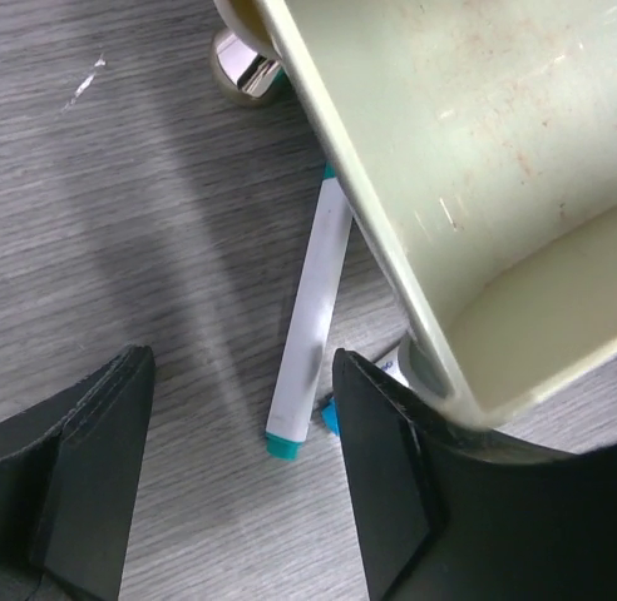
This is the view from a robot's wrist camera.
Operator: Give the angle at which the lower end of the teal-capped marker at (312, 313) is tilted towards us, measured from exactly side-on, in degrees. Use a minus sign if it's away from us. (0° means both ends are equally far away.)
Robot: 6
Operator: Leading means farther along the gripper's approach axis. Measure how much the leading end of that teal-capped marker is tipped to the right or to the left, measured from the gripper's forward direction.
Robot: 16 deg right
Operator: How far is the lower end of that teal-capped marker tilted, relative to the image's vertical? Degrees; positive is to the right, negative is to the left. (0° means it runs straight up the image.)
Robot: -12
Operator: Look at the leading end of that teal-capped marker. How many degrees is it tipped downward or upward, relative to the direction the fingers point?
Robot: 34 deg up
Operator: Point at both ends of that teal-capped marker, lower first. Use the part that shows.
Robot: (280, 458) and (344, 167)
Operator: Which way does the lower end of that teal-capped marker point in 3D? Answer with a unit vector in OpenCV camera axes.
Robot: (-0.21, 0.97, -0.13)
